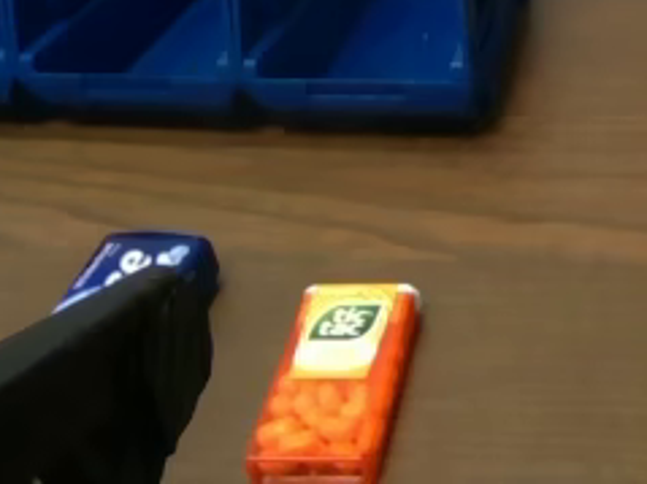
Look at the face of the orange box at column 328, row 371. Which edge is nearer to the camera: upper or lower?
lower
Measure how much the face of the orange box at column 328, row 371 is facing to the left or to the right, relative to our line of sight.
16 degrees left
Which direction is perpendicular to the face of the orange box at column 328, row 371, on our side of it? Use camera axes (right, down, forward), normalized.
[-0.21, -0.71, -0.68]
